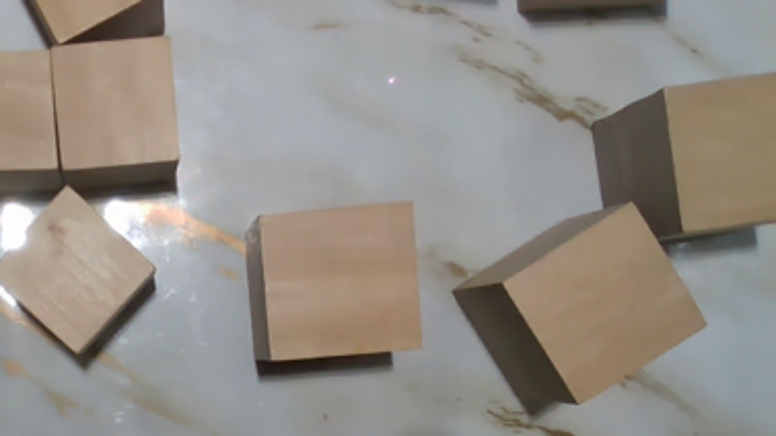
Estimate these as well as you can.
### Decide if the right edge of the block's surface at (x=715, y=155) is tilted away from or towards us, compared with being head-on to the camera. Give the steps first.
Normal (right, down, forward): (0.27, -0.13, -0.96)
Result: away

